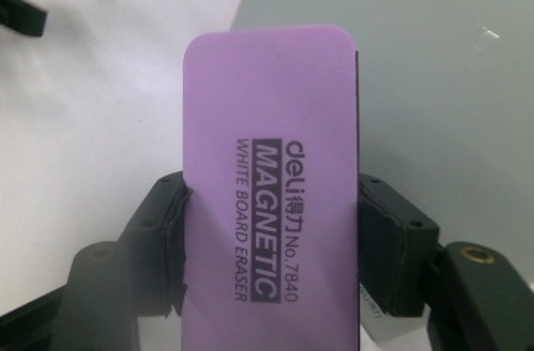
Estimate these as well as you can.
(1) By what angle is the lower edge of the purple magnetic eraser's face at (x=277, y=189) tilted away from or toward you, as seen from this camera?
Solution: 0 deg
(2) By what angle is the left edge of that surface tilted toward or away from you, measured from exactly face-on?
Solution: 0 deg
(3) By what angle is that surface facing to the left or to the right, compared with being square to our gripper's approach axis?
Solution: 8 deg to the left
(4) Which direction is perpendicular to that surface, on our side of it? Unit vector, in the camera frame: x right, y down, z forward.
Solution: [-0.03, -0.05, -1.00]
